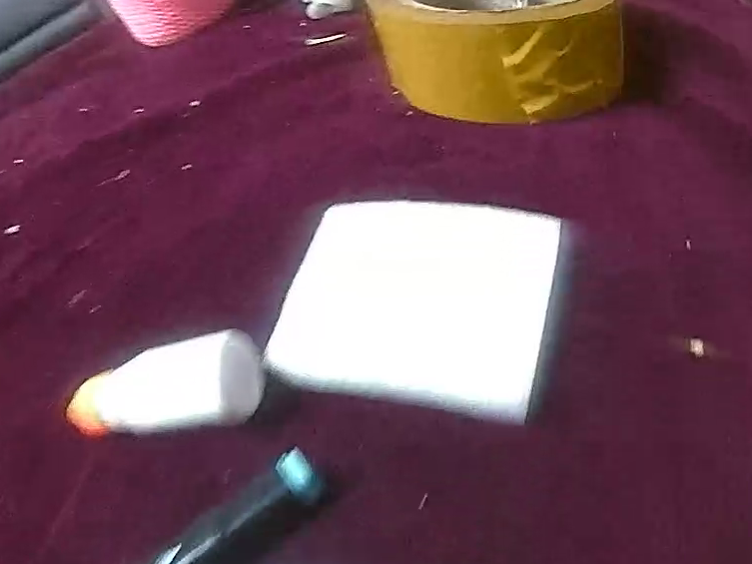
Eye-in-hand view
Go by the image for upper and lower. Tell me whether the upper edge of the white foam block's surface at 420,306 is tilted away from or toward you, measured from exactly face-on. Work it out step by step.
Normal (right, down, forward): [-0.23, -0.59, -0.78]
Result: away

